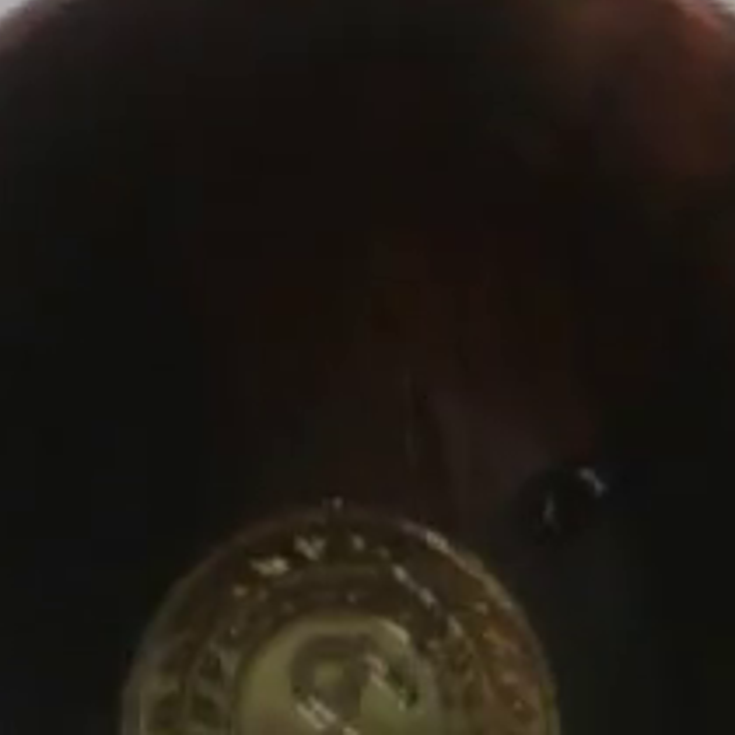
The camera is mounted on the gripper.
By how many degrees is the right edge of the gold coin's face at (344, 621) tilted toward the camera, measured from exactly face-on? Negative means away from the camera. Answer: 0
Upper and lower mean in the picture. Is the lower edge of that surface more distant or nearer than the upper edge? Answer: Nearer
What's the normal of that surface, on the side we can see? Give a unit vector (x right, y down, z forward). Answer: x=0.01, y=-0.48, z=-0.88
